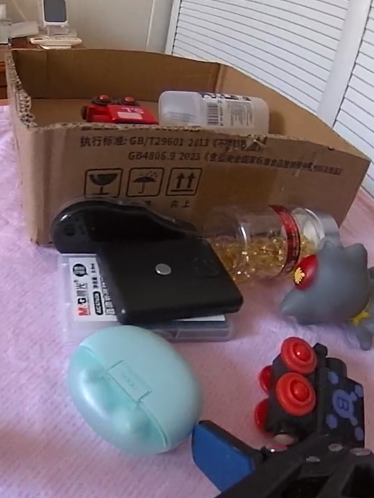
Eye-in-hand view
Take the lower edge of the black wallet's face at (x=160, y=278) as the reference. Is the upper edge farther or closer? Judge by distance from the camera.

Farther

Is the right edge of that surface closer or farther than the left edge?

Farther

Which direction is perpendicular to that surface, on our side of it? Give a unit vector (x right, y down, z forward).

(0.26, -0.73, -0.63)

